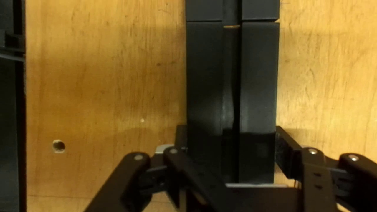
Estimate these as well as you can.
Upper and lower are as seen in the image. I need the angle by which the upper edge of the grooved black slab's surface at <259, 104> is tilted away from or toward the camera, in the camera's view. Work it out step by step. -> Normal (right, down, forward): x=-0.02, y=0.10, z=-0.99
Result: 6° toward
